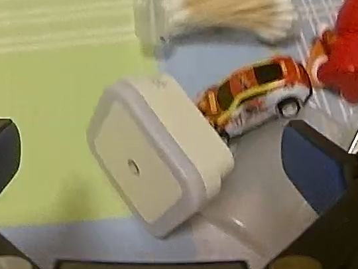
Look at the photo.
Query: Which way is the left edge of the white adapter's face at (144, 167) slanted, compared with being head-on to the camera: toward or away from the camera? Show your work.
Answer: Normal (right, down, forward): x=-0.71, y=0.44, z=-0.55
Result: away
